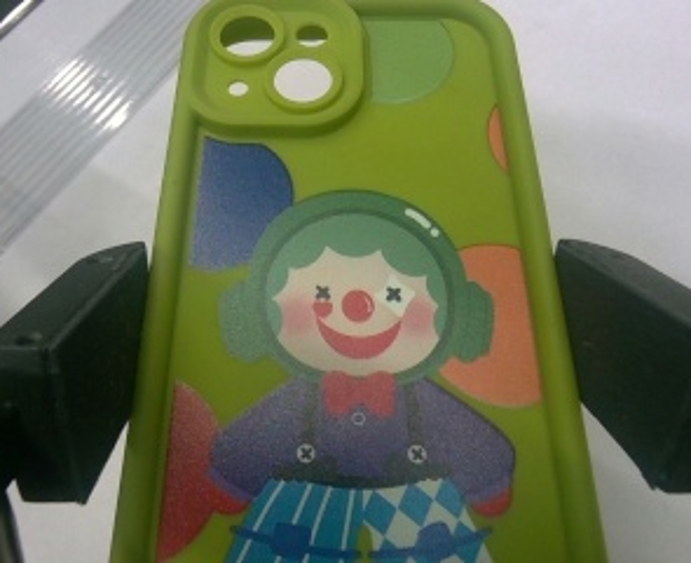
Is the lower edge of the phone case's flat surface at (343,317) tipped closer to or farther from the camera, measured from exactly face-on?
Closer to the camera.
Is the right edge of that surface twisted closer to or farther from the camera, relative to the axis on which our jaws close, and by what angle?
1° closer to the camera.
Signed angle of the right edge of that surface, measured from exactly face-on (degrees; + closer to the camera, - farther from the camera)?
-2
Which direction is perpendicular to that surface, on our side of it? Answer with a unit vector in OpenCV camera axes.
(0.04, -0.37, -0.93)
